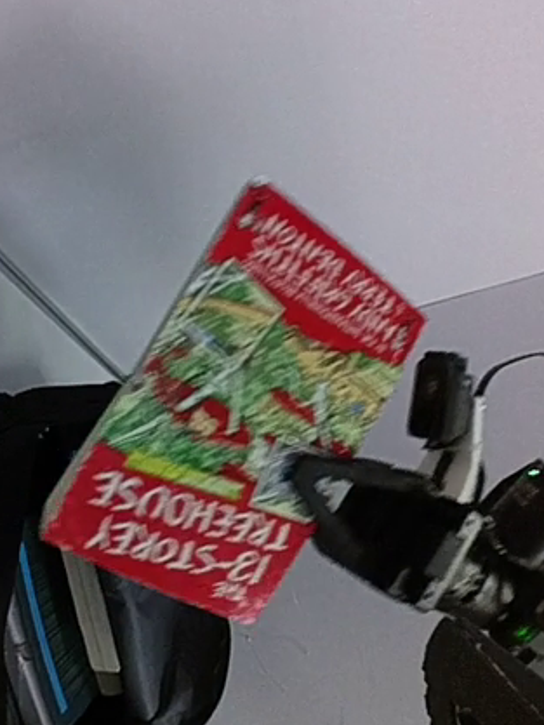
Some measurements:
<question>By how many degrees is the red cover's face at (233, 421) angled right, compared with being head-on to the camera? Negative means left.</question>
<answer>24</answer>
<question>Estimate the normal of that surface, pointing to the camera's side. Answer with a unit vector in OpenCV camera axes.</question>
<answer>[0.47, 0.08, -0.88]</answer>
